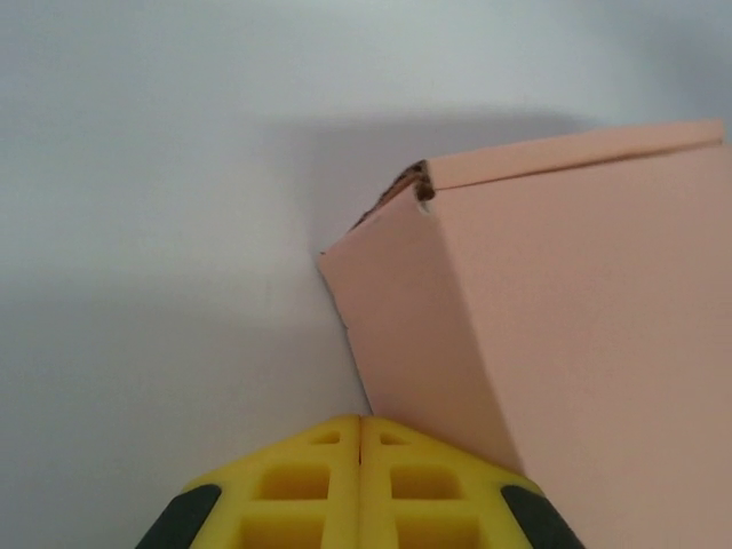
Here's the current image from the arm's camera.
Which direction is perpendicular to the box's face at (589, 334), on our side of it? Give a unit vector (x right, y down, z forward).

x=0.42, y=-0.22, z=-0.88

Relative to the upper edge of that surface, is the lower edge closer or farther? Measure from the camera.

Closer.

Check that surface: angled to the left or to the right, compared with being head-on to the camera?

Right.

